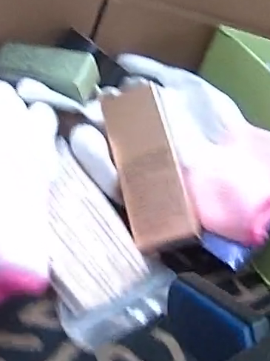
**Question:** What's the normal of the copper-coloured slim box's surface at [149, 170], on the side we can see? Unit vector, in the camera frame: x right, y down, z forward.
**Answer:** [-0.22, -0.19, -0.96]

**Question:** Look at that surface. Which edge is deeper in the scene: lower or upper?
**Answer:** Upper.

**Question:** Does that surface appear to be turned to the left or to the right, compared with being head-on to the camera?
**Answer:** Left.

